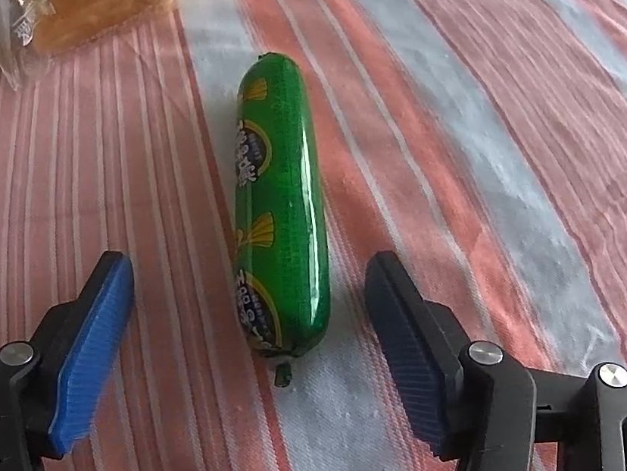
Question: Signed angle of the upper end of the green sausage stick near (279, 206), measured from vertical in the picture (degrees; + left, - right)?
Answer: 3

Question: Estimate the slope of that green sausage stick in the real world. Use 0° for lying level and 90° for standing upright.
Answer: 2 degrees

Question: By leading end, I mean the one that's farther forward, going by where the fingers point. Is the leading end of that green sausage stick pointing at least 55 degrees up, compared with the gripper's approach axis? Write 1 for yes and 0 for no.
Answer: 0

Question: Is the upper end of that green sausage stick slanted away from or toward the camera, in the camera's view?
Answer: away from the camera

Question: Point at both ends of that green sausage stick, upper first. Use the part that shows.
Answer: (270, 53) and (286, 358)

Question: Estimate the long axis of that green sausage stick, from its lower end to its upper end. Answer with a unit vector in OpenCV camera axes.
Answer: (-0.08, -0.91, 0.40)

